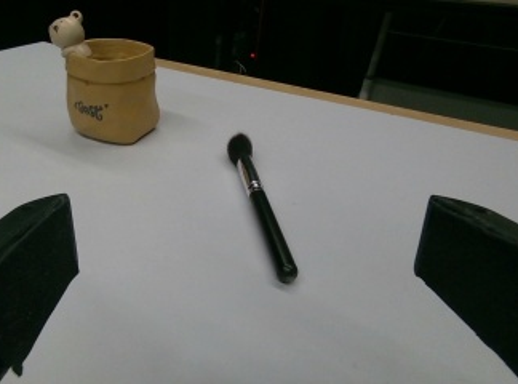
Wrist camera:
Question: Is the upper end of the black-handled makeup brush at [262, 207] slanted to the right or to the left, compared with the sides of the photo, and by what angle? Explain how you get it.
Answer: Ends: upper [233, 136]; lower [291, 281]
Result: 22 degrees left.

